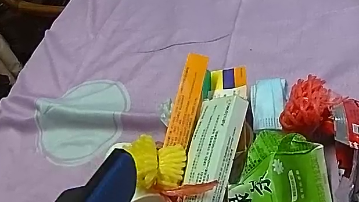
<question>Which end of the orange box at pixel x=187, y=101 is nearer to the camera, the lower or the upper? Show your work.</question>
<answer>Ends: upper x=199, y=53; lower x=175, y=149
Axis, lower to upper (right, down, forward): (0.23, -0.86, 0.45)
Result: lower</answer>
